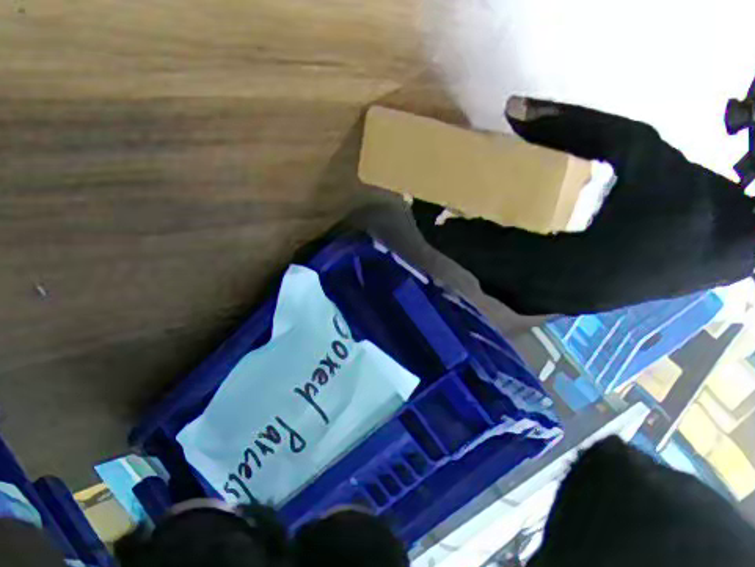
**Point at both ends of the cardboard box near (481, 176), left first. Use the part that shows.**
(360, 143) and (603, 211)

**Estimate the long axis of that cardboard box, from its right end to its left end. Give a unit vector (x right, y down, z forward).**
[-0.83, -0.29, 0.48]

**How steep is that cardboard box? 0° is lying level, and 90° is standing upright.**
62°

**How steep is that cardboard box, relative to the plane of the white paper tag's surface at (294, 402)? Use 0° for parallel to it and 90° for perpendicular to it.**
12°

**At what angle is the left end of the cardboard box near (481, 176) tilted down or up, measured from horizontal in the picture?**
16° up

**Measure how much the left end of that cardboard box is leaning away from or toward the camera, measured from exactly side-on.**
25° away

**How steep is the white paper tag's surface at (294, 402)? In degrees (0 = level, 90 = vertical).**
82°

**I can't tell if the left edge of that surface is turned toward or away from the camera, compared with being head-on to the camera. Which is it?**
away

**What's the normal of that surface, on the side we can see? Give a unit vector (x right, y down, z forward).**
[-0.29, -0.02, -0.96]

